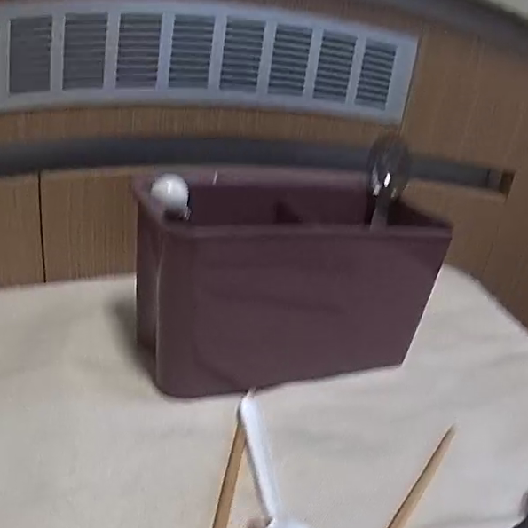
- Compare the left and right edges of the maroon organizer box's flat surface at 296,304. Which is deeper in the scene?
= right
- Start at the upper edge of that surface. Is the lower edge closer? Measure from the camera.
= no
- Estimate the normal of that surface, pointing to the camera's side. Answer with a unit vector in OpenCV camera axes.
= [0.40, 0.47, -0.79]
